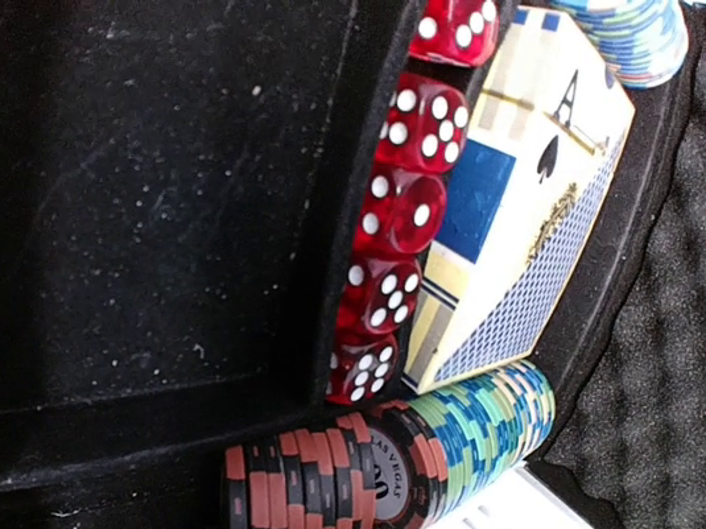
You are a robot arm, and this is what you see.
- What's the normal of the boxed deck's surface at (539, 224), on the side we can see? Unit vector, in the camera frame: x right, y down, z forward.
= x=0.61, y=0.45, z=-0.65
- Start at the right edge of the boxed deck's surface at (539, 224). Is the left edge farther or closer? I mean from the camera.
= Closer
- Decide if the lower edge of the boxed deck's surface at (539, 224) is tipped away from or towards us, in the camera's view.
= Away
